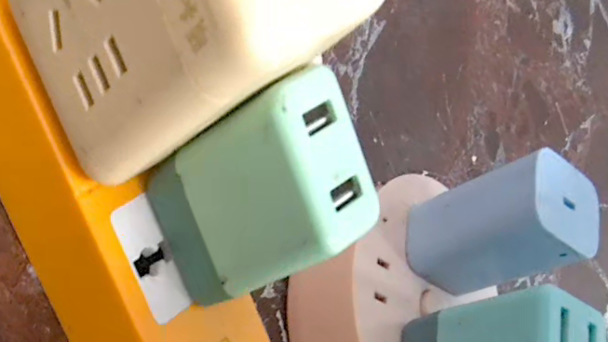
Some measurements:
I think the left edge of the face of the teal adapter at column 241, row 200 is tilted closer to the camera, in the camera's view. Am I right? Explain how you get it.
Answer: Normal (right, down, forward): x=-0.47, y=0.25, z=-0.85
Result: no
